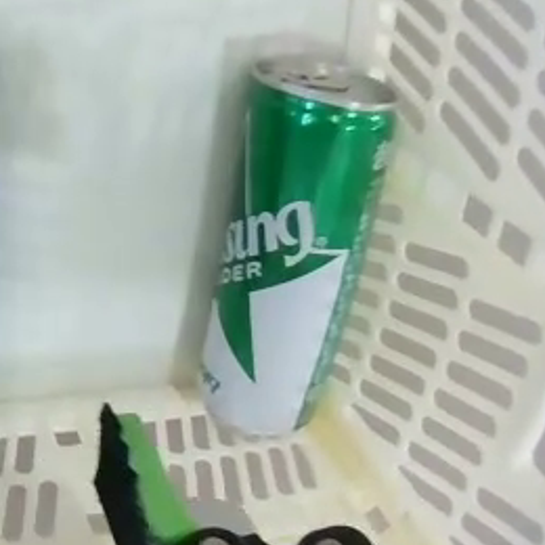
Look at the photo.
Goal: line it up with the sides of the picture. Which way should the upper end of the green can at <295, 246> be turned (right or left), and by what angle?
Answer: Turn it left by 11°.
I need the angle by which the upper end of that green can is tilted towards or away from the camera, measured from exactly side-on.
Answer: Towards the camera by 25°.
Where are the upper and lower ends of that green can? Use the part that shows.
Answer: <322, 58> and <251, 432>
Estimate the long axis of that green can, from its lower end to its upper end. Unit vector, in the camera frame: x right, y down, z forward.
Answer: [0.18, -0.88, -0.43]
